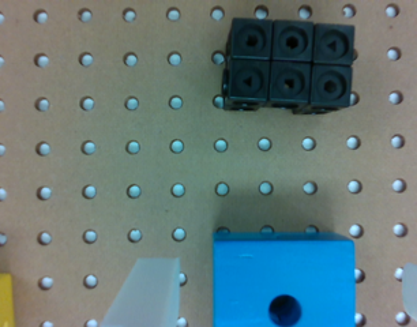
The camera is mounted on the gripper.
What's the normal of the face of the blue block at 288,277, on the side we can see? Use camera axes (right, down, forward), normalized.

(0.03, -0.01, -1.00)

